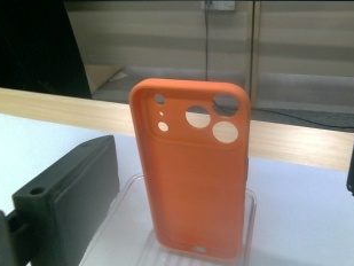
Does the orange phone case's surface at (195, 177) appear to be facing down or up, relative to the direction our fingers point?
down

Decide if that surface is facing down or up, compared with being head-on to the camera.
down

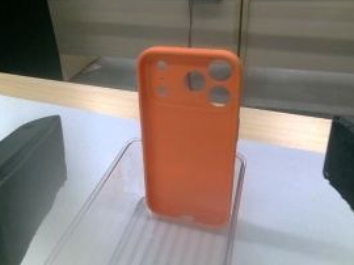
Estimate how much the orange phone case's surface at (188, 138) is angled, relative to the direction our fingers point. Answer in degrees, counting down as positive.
4

